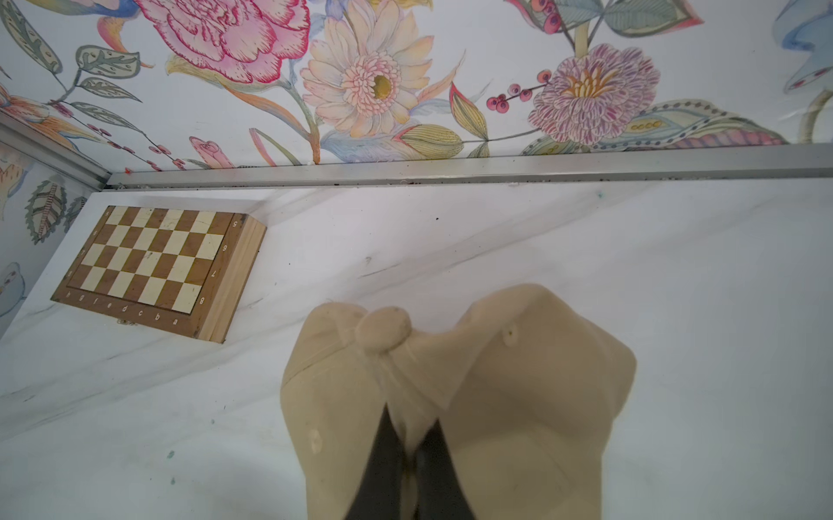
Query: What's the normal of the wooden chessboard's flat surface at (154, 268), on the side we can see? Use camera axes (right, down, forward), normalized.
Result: [-0.25, -0.35, -0.90]
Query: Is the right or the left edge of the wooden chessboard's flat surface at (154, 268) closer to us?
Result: Right
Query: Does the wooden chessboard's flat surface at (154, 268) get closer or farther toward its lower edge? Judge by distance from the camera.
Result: Closer
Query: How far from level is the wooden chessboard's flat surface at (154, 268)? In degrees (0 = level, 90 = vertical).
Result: 2°
